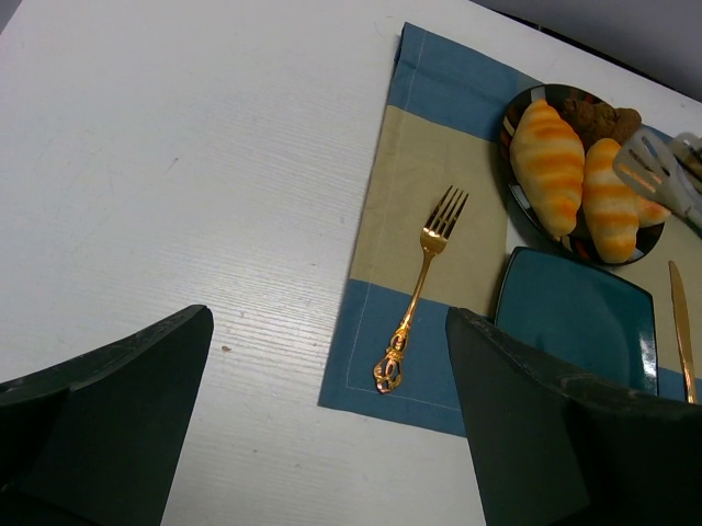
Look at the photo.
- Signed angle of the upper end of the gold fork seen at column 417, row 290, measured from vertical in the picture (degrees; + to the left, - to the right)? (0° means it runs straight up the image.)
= -19
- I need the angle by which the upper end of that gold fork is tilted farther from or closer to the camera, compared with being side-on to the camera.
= farther by 23°
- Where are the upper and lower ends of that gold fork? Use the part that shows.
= column 452, row 186 and column 381, row 393
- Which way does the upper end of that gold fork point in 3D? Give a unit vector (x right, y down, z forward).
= x=0.36, y=-0.86, z=0.38
